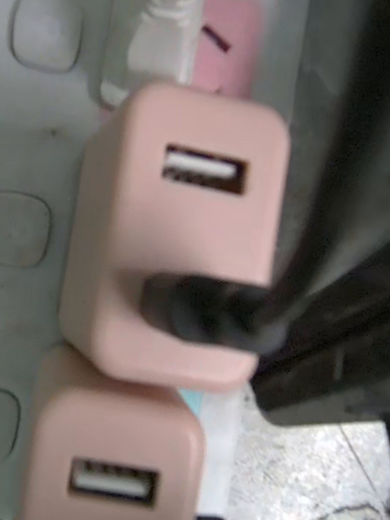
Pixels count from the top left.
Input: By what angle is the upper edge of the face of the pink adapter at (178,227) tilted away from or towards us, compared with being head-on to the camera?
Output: 3 degrees away
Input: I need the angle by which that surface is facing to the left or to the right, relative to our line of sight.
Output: 12 degrees right
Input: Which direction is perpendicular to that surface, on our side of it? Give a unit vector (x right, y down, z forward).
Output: [0.23, 0.01, -0.97]
